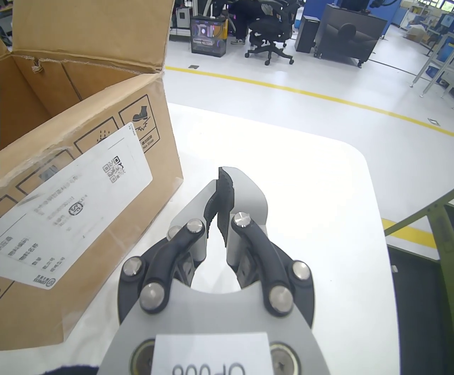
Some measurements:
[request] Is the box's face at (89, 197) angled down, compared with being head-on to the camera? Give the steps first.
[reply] Normal (right, down, forward): x=0.90, y=0.39, z=-0.20
Result: Yep.
